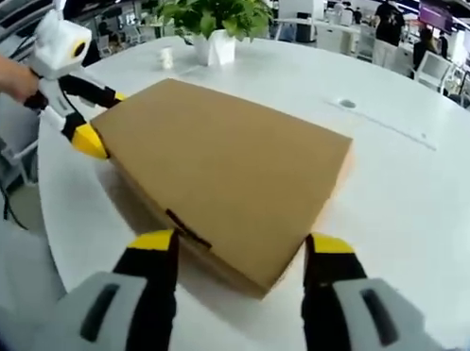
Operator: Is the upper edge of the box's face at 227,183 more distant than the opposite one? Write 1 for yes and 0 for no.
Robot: 1
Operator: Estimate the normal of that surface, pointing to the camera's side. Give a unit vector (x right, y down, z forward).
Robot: [-0.05, -0.65, -0.76]
